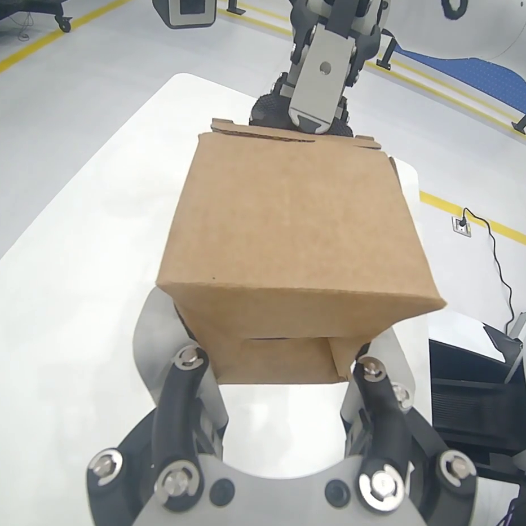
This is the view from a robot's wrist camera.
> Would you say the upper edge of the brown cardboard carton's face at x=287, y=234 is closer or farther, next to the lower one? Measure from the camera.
farther
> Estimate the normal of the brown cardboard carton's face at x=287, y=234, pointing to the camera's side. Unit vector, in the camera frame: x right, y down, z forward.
(0.04, -0.69, -0.72)
